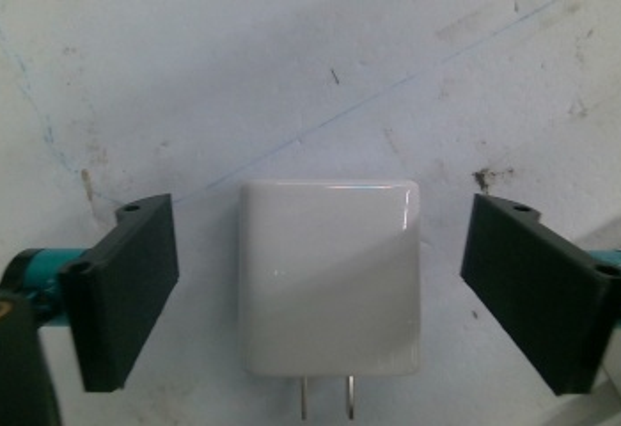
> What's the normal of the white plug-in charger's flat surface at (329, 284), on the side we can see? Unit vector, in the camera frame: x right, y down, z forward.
(0.06, -0.01, -1.00)
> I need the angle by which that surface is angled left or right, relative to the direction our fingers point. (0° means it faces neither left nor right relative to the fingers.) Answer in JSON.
{"direction": "none", "degrees": 0}
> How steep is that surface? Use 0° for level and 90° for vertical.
2°.
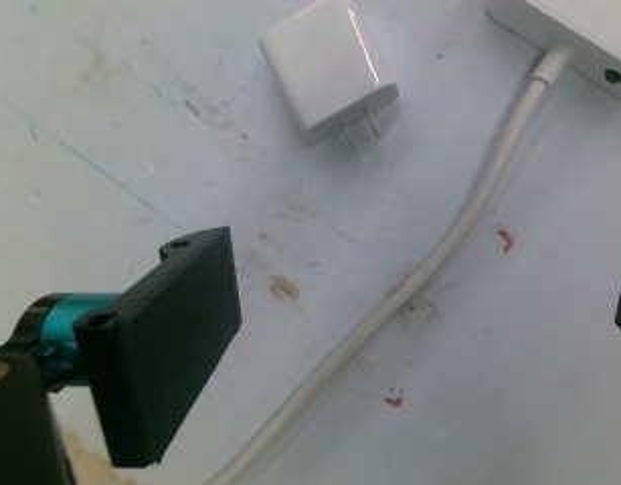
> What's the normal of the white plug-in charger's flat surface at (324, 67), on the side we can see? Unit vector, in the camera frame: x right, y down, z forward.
(-0.29, 0.03, -0.96)
